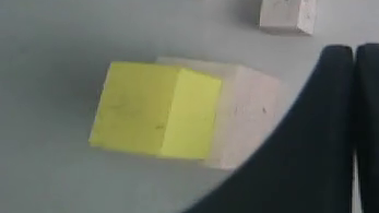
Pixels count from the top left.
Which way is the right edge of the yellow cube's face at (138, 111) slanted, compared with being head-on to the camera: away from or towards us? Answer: Towards.
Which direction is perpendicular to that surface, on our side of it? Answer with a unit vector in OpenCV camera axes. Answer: (-0.53, -0.13, -0.84)
